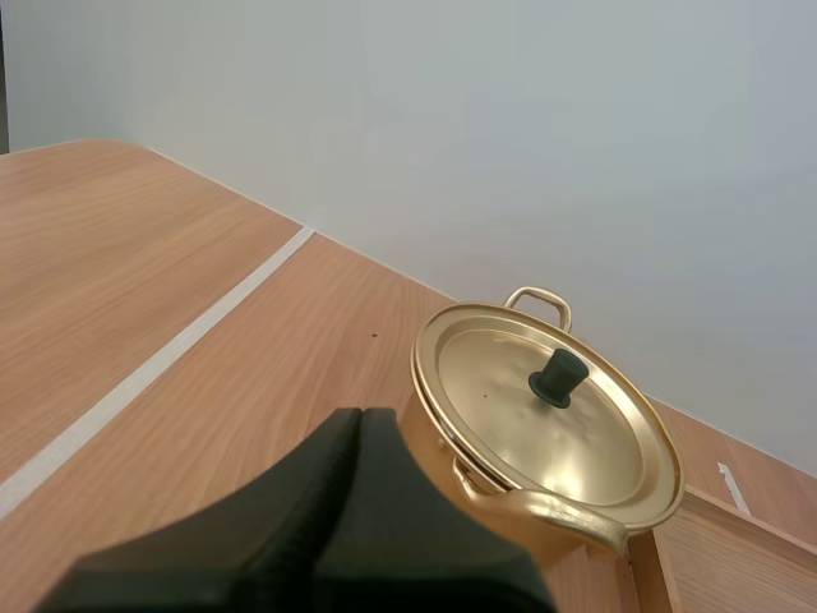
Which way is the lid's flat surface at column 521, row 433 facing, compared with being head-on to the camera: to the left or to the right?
To the right
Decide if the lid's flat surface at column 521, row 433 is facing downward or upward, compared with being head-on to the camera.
Upward
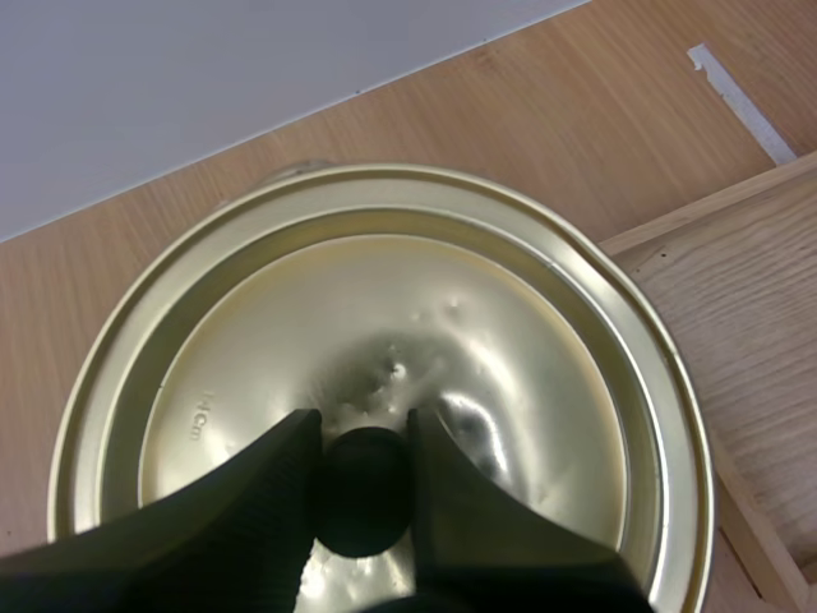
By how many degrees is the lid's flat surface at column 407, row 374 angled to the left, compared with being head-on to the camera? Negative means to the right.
4
